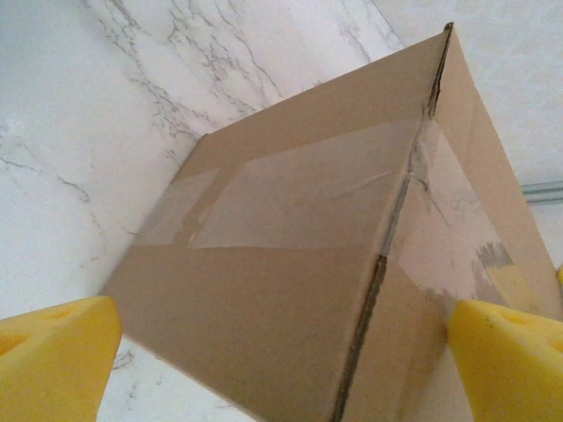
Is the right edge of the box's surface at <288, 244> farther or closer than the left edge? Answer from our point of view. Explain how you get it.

Normal (right, down, forward): [-0.63, -0.56, -0.54]
Result: closer

